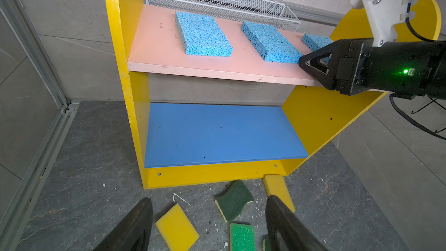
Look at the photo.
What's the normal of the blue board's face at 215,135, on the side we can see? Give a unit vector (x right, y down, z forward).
x=0.26, y=-0.62, z=-0.74

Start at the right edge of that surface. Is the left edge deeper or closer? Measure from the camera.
closer

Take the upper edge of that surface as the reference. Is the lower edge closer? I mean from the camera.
yes

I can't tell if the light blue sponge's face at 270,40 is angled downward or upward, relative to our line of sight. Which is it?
up

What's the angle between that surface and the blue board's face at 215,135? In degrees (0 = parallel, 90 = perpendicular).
1°

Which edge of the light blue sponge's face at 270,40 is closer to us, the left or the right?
left

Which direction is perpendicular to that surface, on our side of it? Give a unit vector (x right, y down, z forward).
x=0.27, y=-0.62, z=-0.74

